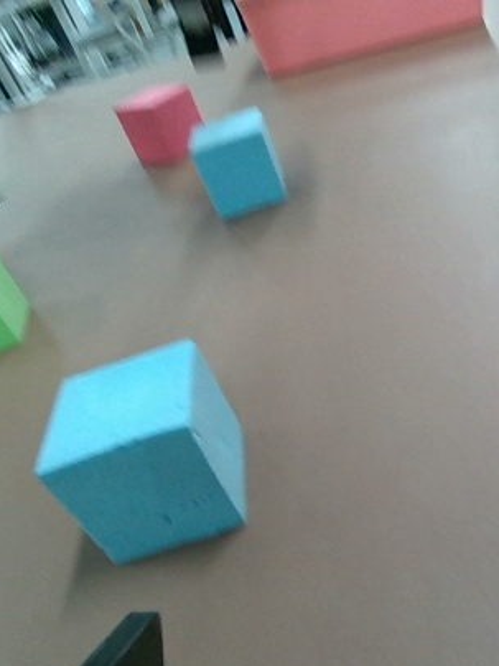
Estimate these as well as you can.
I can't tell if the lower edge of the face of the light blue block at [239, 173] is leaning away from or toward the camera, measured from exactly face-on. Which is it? Away from the camera
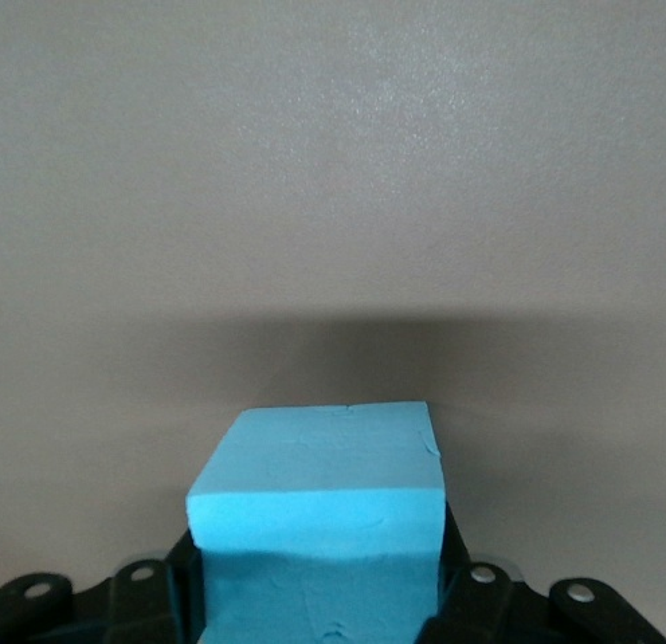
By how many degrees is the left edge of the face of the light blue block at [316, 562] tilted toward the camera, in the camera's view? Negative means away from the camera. -8
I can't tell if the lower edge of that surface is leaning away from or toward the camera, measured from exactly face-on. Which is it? Away from the camera
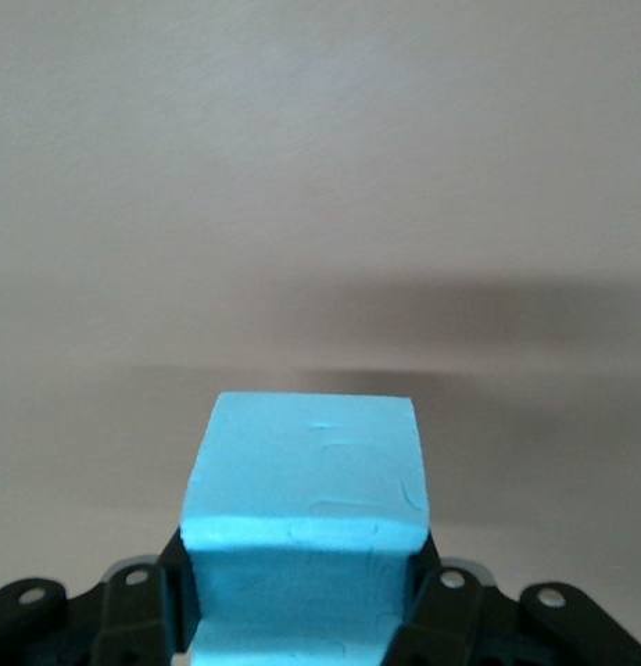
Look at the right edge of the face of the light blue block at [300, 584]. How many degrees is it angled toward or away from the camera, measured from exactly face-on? Toward the camera by 5 degrees
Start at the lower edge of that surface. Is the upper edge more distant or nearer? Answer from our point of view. Nearer
